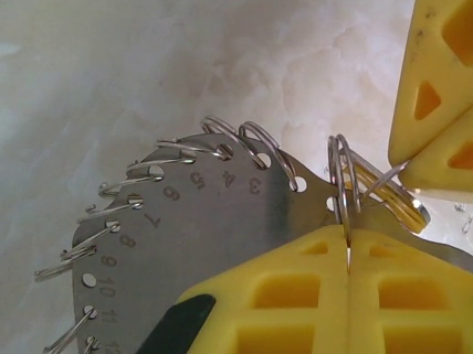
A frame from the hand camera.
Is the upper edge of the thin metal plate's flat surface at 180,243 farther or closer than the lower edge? Closer
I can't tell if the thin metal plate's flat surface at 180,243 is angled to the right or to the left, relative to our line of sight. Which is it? Left
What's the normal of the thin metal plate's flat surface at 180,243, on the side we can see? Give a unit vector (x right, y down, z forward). x=-0.34, y=0.35, z=-0.87
